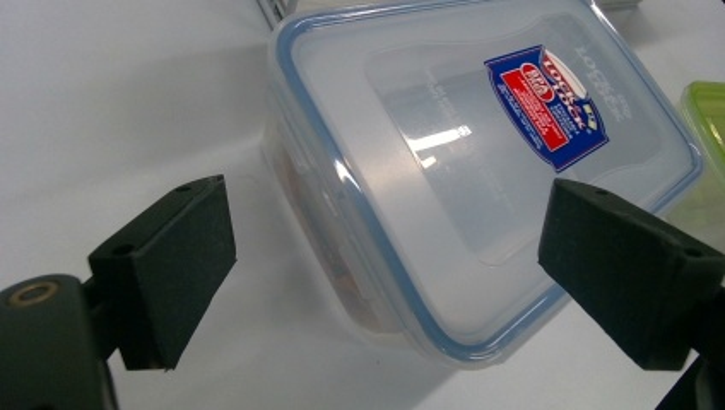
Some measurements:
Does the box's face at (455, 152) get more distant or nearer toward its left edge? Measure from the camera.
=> Nearer
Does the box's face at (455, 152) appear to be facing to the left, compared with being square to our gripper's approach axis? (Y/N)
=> N
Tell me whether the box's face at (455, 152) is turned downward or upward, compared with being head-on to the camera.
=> Upward
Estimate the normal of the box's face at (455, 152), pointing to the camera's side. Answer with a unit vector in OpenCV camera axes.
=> x=0.34, y=-0.32, z=-0.89
